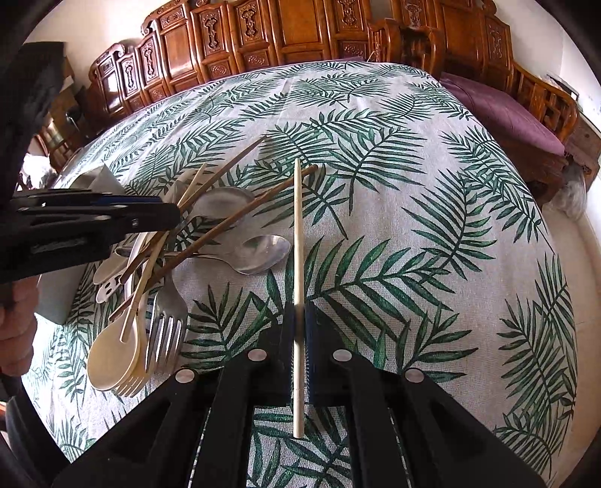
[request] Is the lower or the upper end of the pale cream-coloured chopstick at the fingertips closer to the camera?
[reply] the lower end
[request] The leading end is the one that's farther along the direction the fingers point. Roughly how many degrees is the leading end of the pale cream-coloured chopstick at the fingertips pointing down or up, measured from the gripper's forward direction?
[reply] 44° up
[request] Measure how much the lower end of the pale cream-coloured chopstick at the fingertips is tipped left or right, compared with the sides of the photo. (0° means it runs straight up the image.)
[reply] 1° right
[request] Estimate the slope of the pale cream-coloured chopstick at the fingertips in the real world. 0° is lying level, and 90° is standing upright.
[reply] 0°
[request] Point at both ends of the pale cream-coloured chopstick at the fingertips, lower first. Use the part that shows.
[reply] (300,437) and (297,158)
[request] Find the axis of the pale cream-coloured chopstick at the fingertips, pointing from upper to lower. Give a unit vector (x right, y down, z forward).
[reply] (0.01, 0.83, -0.56)
